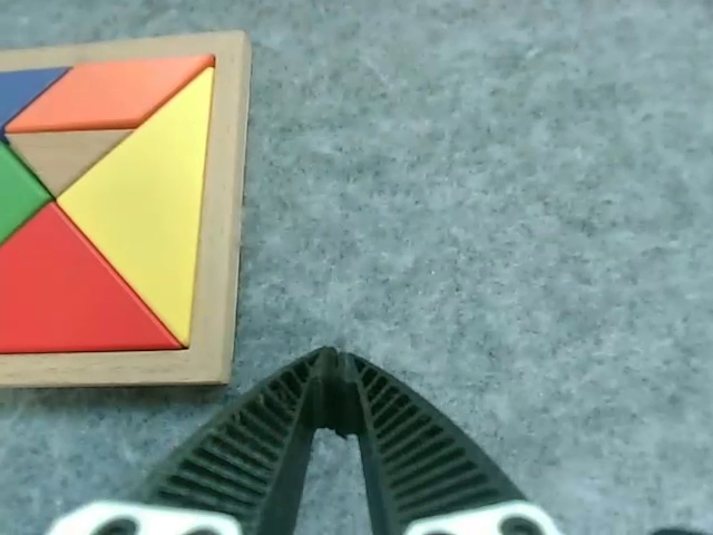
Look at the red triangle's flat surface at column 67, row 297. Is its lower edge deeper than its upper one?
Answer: no
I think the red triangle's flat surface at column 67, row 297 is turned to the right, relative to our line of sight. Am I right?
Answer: no
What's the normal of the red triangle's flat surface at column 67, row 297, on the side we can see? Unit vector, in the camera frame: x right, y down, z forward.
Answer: [-0.12, -0.24, -0.96]
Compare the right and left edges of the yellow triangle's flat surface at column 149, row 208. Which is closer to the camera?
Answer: right
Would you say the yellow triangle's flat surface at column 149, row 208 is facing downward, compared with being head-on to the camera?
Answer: no
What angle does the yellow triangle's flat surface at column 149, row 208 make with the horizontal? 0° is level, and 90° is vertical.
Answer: 1 deg
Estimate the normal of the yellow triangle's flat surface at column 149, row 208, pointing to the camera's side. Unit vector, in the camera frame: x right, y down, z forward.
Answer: [-0.10, -0.28, -0.96]
